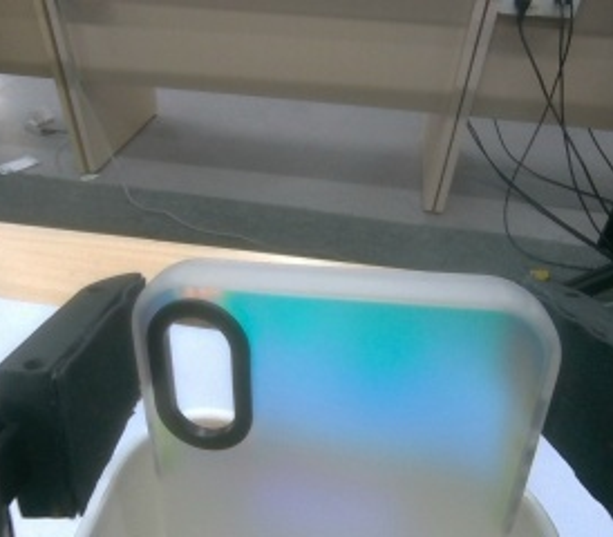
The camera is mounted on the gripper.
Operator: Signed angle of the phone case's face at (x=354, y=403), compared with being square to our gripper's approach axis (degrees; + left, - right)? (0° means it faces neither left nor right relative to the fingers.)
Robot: 3
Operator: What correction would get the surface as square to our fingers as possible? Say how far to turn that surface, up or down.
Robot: turn it up by 4 degrees
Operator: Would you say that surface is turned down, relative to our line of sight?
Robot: yes
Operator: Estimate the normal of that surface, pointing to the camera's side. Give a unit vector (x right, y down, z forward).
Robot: [0.01, 0.36, -0.93]
